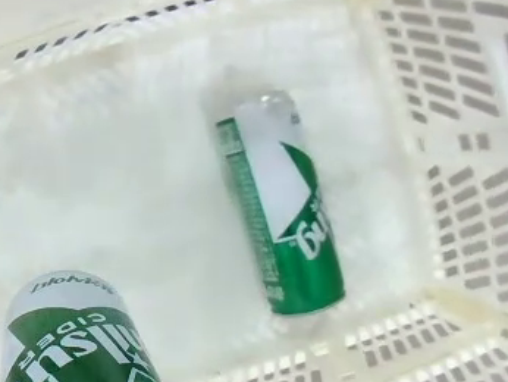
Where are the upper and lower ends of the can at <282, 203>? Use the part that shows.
<250, 96> and <309, 312>
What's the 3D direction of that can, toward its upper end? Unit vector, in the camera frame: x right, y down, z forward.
x=-0.27, y=-0.96, z=-0.09
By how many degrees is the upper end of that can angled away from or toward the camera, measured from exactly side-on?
toward by 8°
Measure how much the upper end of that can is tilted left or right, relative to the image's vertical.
left by 15°
